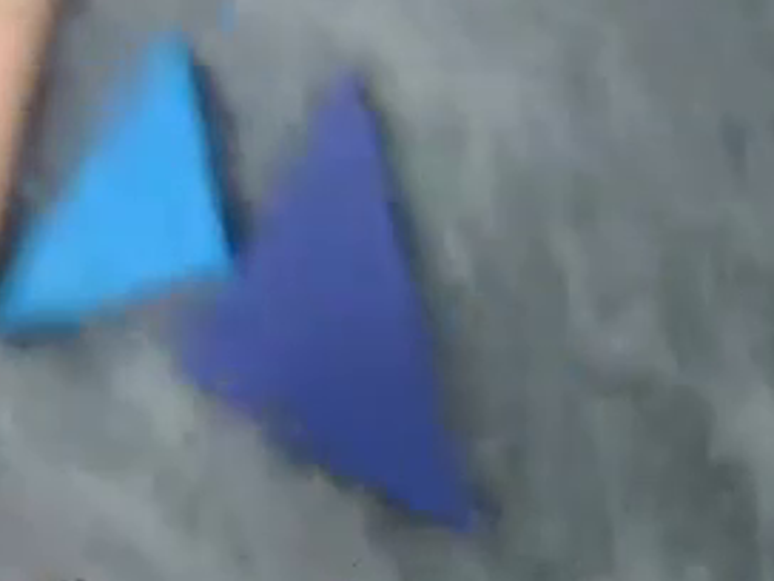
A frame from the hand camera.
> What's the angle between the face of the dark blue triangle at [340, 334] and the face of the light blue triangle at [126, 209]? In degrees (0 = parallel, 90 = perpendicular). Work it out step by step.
Normal (right, down, forward): x=0.22, y=-0.01, z=-0.97
Other normal: x=0.21, y=-0.01, z=-0.98
Result: 1°
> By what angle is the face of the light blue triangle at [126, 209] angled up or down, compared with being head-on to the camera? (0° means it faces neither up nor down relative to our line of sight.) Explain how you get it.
Normal (right, down, forward): x=0.21, y=-0.01, z=-0.98
Result: 4° up
